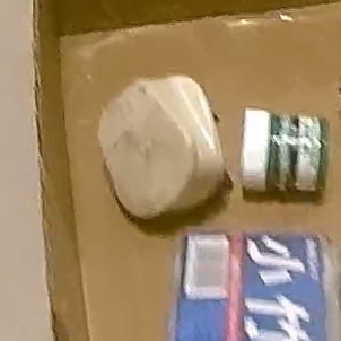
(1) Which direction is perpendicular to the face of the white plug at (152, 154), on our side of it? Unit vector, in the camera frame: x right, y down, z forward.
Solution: x=-0.60, y=0.02, z=-0.80
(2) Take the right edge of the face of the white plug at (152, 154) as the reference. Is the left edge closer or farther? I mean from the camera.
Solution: farther
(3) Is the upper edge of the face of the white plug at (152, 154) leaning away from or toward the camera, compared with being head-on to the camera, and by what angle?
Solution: toward the camera by 1°
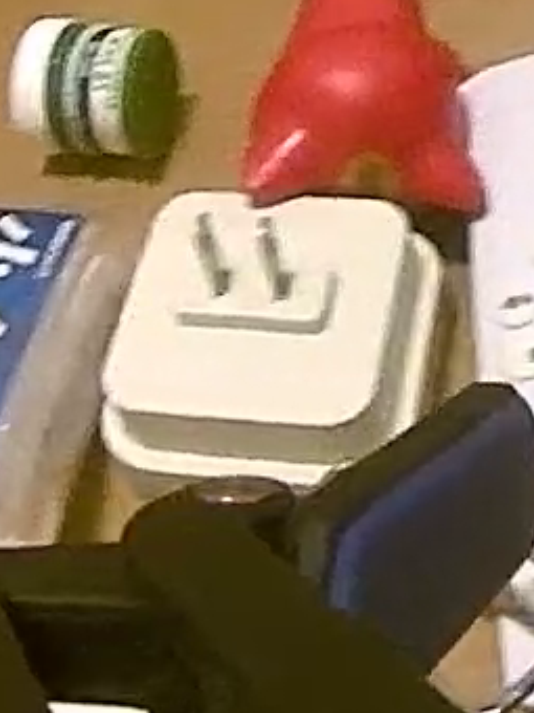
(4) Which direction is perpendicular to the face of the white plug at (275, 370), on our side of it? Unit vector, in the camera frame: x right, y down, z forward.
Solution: x=-0.22, y=-0.57, z=-0.79
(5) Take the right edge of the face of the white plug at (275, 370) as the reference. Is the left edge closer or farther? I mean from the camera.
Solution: farther
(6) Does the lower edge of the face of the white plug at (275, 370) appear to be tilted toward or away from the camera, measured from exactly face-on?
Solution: toward the camera
